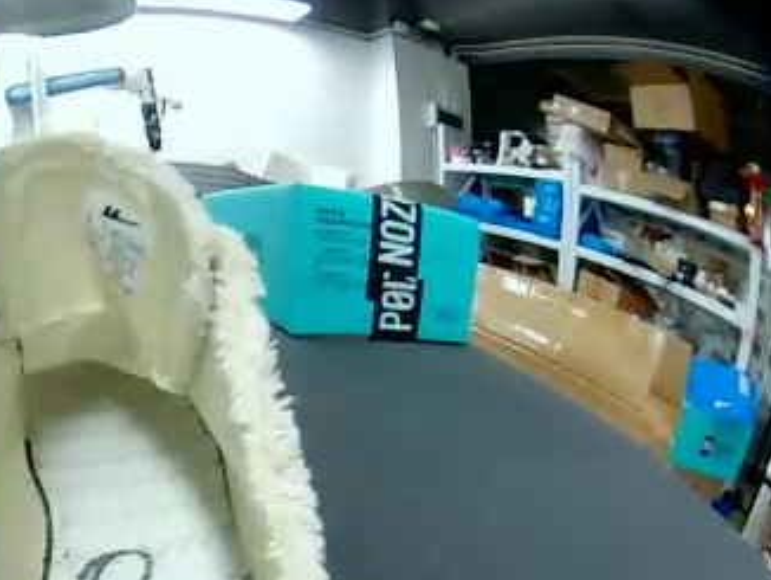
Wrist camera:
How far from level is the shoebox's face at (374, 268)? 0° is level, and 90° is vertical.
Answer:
89 degrees
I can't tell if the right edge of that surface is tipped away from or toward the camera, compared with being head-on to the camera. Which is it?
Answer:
Away from the camera
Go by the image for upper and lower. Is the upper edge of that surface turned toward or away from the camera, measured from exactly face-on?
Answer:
Toward the camera
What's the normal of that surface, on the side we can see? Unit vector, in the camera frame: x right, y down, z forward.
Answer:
[0.54, 0.18, -0.82]
